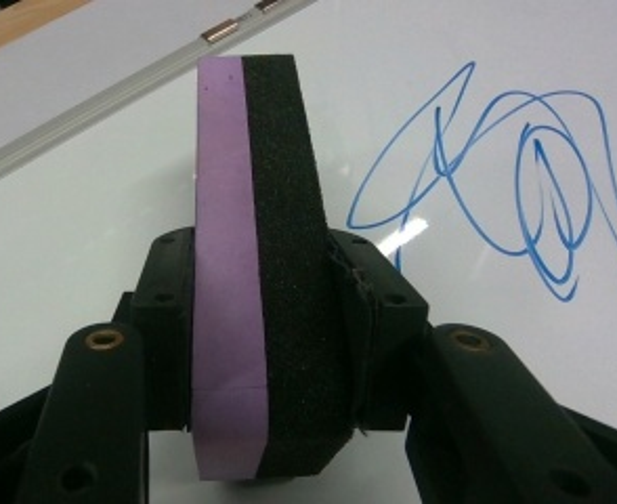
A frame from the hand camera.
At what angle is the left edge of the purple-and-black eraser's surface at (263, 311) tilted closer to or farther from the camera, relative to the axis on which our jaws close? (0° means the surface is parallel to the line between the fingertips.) 1° closer
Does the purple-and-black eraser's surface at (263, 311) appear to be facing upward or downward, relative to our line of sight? up
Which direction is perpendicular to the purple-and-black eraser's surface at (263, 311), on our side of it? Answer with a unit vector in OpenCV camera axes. x=0.18, y=-0.50, z=-0.84
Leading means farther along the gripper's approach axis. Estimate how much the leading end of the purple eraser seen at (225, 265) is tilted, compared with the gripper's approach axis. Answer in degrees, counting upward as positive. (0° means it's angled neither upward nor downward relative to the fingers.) 43
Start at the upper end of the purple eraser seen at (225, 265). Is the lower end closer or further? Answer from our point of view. closer
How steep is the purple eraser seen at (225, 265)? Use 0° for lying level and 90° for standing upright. 4°
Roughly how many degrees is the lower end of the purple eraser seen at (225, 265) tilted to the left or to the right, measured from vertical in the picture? 2° right
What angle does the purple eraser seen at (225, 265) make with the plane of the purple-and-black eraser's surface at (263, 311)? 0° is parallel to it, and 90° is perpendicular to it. 1°
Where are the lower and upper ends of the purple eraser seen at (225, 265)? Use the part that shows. (232, 479) and (219, 57)
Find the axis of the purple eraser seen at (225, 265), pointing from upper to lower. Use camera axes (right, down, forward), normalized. x=0.11, y=0.87, z=-0.48
